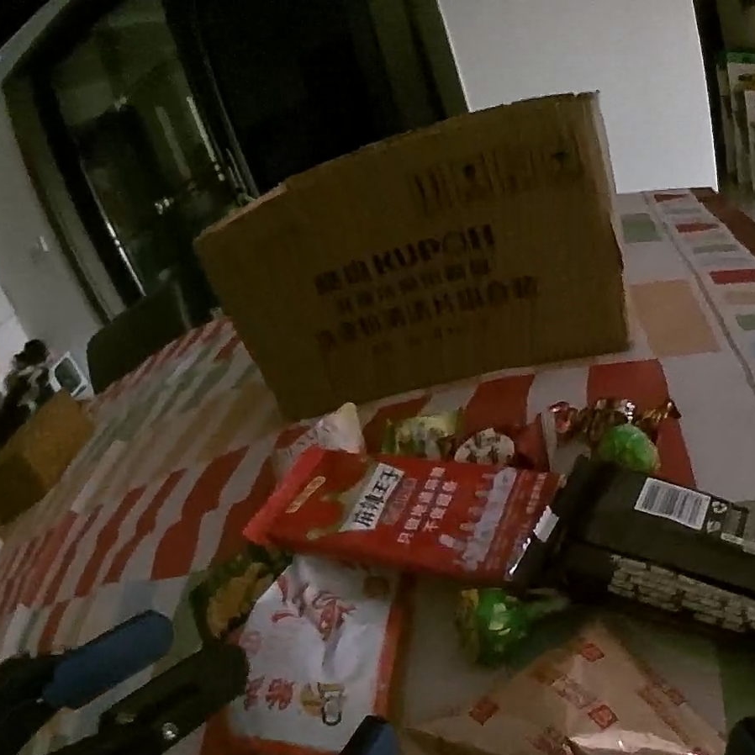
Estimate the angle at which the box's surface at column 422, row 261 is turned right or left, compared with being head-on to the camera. 12° left
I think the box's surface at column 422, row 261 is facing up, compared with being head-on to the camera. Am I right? no
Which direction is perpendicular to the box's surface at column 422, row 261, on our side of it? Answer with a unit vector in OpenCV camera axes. x=-0.24, y=0.57, z=-0.78
